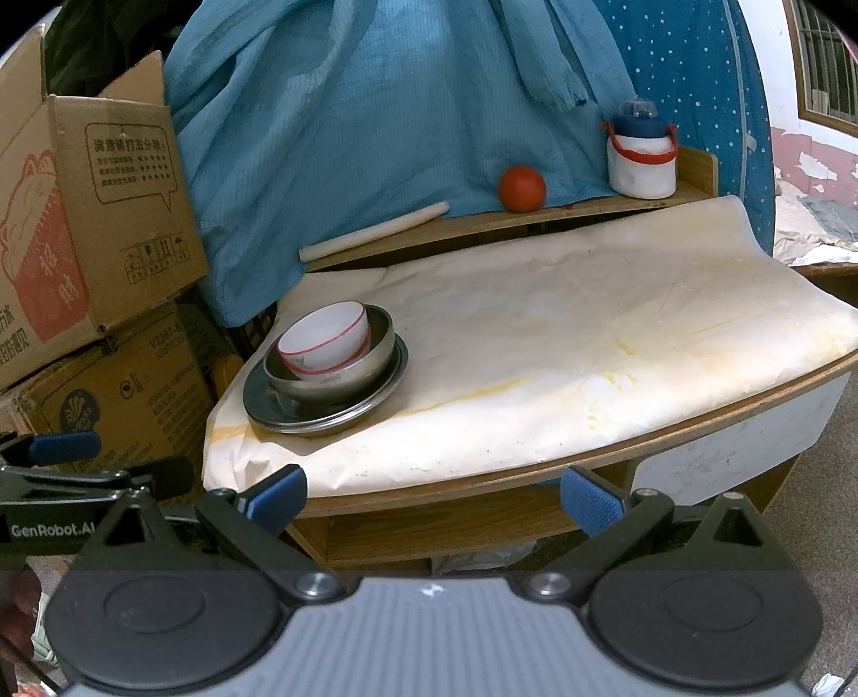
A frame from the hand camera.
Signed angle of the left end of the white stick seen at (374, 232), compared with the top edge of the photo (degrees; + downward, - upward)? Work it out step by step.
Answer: Ends: left (300, 259); right (449, 208)
Result: 19
